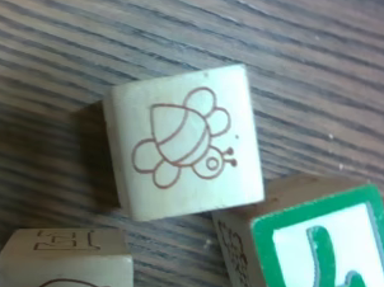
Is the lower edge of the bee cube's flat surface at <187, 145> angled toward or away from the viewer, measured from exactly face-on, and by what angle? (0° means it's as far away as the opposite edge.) 0 degrees
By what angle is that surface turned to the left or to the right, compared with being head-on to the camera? right by 15 degrees
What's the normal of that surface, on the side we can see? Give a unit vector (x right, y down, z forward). x=0.27, y=0.00, z=-0.96
